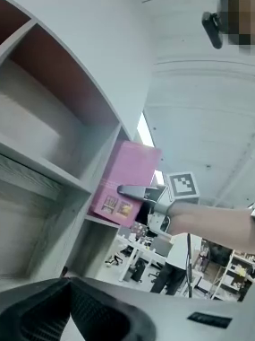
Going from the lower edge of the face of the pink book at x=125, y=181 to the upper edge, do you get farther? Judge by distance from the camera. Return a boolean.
True
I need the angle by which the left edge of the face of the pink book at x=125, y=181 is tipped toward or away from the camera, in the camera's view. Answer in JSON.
{"direction": "away", "degrees": 5}
